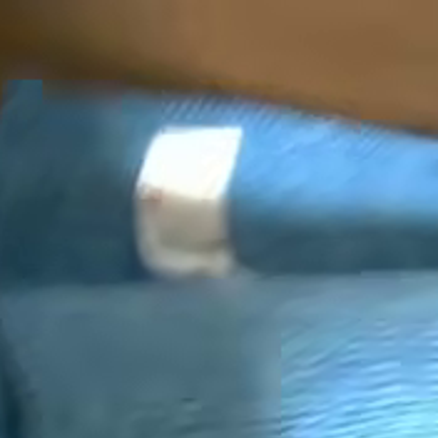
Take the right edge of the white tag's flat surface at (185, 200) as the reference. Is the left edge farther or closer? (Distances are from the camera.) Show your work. Normal (right, down, forward): (0.59, -0.09, -0.81)
Result: Closer
